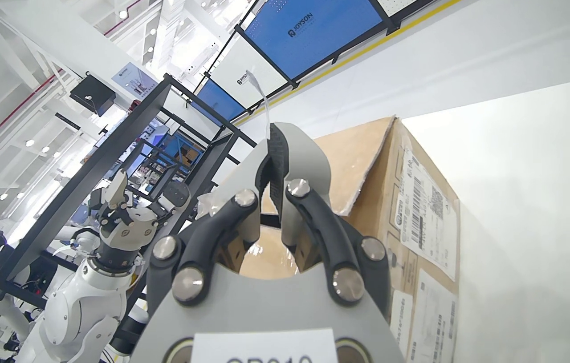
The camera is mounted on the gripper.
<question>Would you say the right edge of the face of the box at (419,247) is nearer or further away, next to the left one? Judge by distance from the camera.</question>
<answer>Further away.</answer>
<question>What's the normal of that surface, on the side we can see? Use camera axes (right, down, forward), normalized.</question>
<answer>x=0.60, y=-0.03, z=-0.80</answer>
